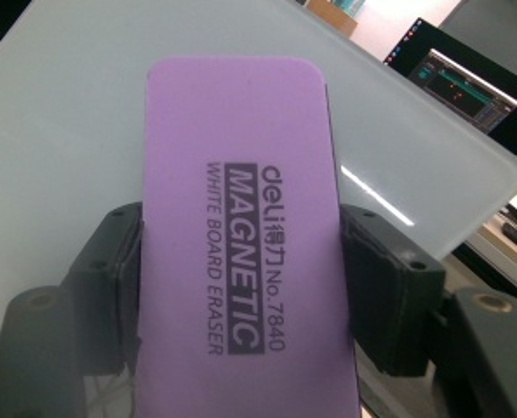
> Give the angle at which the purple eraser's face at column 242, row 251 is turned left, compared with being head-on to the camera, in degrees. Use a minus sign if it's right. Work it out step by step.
Normal (right, down, forward): x=0.12, y=-0.20, z=-0.97
Result: -5
